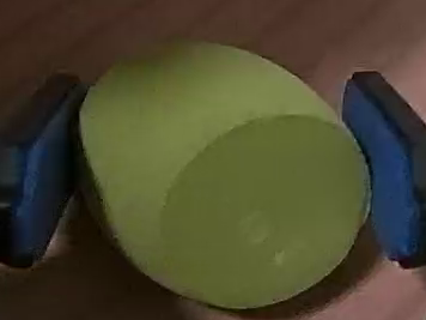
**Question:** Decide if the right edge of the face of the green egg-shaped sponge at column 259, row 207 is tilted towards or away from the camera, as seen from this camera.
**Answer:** Away

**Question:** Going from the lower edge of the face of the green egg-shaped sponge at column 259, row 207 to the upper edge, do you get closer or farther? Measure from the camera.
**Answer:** Closer

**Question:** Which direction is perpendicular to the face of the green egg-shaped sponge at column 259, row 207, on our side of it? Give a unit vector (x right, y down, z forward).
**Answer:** (0.35, 0.44, -0.83)

